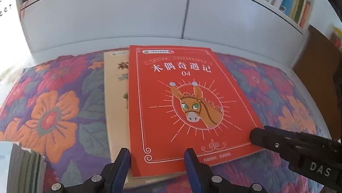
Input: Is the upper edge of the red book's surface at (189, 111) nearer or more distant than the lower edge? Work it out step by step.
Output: Normal (right, down, forward): x=0.16, y=-0.65, z=-0.75
Result: more distant
